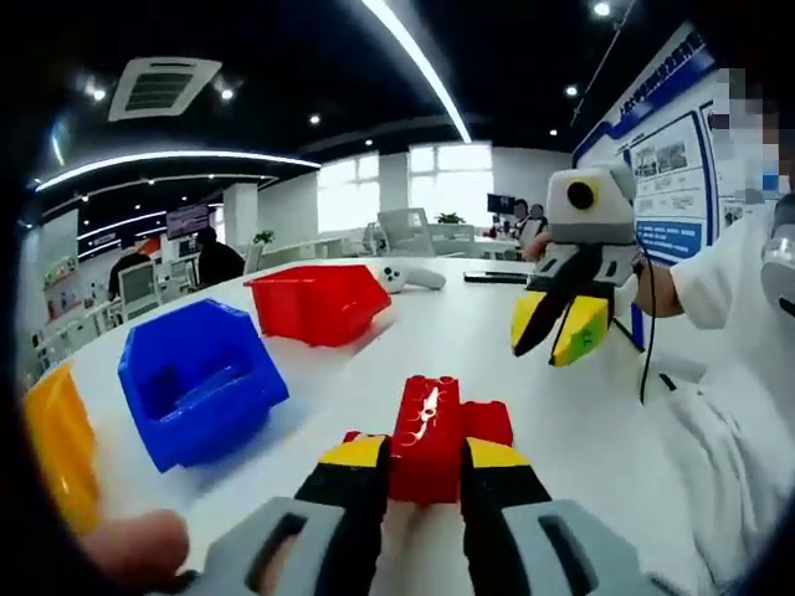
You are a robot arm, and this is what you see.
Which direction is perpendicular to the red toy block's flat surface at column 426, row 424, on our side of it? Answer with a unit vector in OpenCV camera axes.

[0.03, -0.97, -0.26]

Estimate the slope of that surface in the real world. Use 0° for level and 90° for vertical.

4 degrees

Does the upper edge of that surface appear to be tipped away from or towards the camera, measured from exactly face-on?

away

